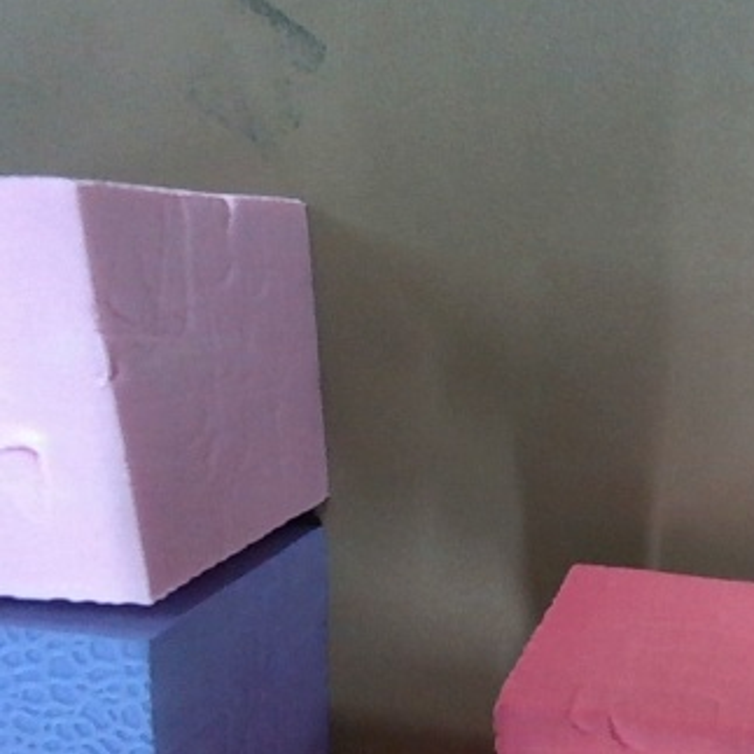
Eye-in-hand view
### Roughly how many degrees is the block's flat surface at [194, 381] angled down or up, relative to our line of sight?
down by 1°

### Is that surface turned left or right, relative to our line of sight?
right

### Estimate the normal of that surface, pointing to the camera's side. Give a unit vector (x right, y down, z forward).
x=0.90, y=0.01, z=-0.43

